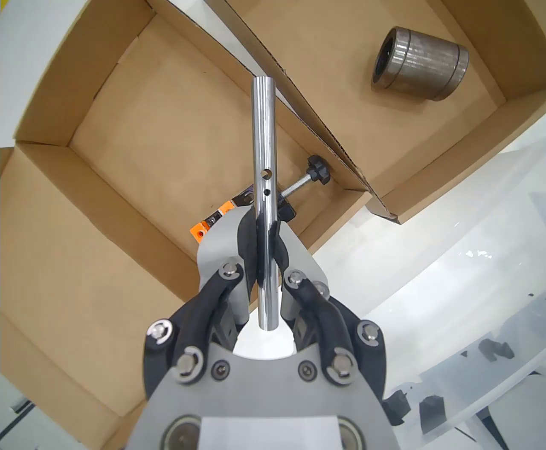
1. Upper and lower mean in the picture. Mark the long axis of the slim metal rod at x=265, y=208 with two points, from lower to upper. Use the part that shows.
x=268, y=330 and x=263, y=76
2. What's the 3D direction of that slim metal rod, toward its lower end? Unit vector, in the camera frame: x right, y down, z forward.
(0.01, 0.99, 0.14)
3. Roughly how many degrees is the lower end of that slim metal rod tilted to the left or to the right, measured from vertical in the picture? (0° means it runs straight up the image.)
1 deg right
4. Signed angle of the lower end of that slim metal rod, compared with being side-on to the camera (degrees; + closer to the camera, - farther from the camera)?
-5
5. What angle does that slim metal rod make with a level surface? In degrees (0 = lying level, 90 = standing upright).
4 deg
